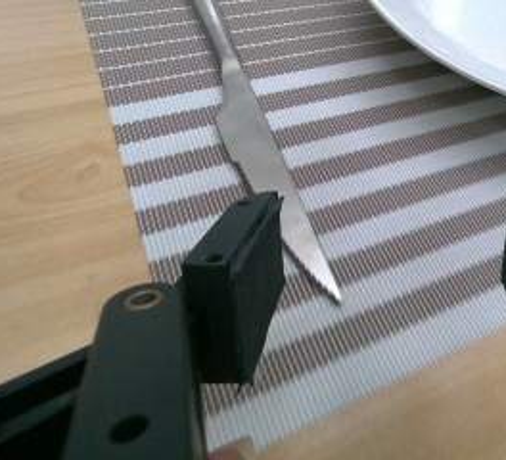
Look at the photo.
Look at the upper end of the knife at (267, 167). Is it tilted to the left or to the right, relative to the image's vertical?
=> To the left
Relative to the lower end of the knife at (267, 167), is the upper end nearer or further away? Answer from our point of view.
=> Further away
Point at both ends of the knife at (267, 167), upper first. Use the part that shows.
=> (196, 0) and (329, 309)
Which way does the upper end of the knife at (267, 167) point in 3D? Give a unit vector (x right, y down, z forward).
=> [-0.30, -0.81, 0.51]
